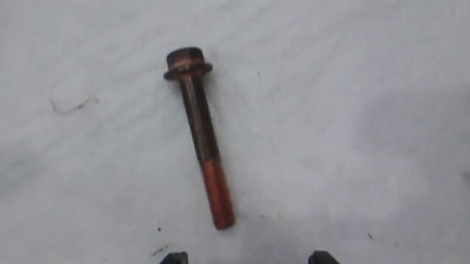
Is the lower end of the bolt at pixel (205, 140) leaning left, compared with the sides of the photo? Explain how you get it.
Ends: lower (226, 229); upper (183, 48)
Result: Nope.
